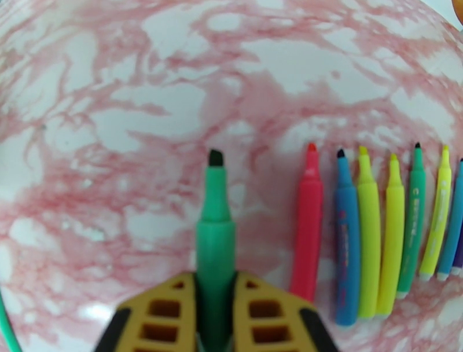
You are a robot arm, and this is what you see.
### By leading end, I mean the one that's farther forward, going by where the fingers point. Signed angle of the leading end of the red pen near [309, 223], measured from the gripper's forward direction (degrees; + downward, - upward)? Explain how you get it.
Ends: upper [310, 143]; lower [301, 301]
Axis, lower to upper (right, down, forward): [0.06, -0.98, 0.17]
Fingers: [-0.05, -0.49, 0.87]
Result: -51

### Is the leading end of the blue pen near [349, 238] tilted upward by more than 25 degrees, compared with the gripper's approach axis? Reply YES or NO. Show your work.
Ends: upper [340, 149]; lower [344, 326]
Axis, lower to upper (right, down, forward): [-0.05, -0.98, 0.20]
Fingers: [-0.05, -0.49, 0.87]
Result: YES

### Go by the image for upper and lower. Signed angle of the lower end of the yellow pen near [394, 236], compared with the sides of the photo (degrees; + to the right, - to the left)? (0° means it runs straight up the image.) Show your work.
Ends: lower [381, 316]; upper [393, 153]
Result: -4

